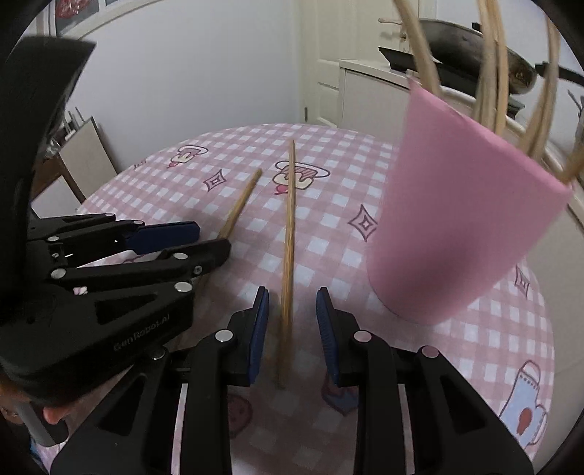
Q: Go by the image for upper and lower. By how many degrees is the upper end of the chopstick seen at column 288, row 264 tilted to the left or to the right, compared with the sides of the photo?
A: Right by 2 degrees.
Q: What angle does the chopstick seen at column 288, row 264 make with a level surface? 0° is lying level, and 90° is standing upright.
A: 0 degrees.
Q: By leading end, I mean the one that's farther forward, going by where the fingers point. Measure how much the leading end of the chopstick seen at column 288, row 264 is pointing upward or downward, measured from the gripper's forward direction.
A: Up by 37 degrees.
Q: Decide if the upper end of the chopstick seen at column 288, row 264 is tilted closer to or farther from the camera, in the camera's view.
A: Farther.
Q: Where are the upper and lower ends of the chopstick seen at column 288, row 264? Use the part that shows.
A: column 293, row 139 and column 283, row 387
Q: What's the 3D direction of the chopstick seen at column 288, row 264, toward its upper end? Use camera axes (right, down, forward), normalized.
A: (0.02, -0.78, 0.62)
